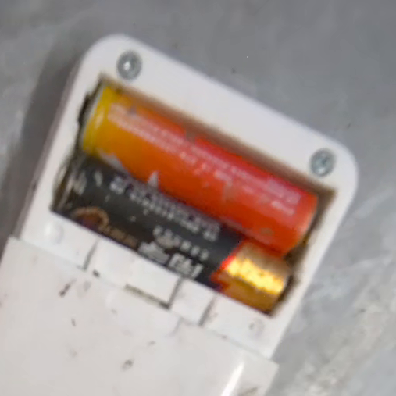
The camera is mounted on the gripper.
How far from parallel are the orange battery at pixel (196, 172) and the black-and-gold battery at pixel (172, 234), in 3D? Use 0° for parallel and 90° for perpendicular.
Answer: 2 degrees
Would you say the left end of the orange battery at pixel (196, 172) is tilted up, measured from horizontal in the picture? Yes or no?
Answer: Yes
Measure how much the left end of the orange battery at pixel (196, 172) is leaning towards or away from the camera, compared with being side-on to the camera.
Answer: Towards by 4 degrees
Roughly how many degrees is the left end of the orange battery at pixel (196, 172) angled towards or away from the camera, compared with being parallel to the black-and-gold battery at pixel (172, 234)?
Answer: Away by 2 degrees
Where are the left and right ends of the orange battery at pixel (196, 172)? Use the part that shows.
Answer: (87, 111) and (306, 233)
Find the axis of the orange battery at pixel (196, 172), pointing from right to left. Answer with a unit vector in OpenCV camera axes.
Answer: x=-0.88, y=-0.47, z=-0.09
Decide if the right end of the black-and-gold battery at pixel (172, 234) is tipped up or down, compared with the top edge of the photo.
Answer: Down
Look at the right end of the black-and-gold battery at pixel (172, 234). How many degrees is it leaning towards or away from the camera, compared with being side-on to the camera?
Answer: Away by 7 degrees
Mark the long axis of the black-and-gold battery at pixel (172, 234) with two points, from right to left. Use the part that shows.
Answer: (283, 291) and (64, 178)
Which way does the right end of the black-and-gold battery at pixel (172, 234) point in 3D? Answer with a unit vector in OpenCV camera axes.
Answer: x=0.88, y=0.45, z=0.13
